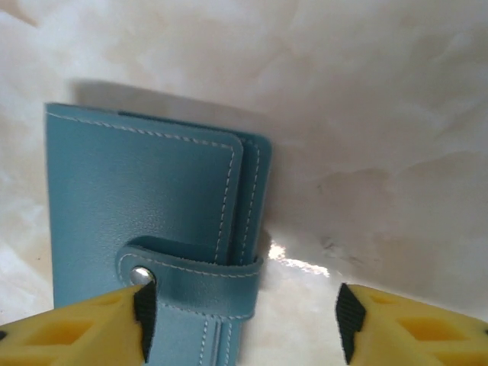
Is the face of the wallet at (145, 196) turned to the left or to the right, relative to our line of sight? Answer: left
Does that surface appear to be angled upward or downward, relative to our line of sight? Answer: down
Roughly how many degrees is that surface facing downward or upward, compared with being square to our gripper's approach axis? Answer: 12° up
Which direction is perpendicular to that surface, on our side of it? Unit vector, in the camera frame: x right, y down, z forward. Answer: [-0.22, 0.23, -0.95]
